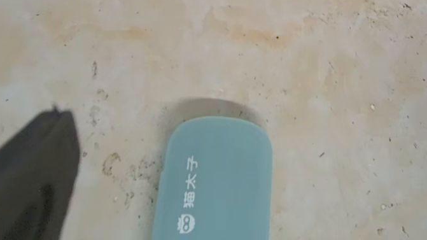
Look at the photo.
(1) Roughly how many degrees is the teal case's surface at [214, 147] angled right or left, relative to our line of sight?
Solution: 9° right
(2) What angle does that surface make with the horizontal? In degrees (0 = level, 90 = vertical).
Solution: 5°
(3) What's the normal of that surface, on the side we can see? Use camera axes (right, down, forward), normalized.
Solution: (0.15, 0.03, -0.99)
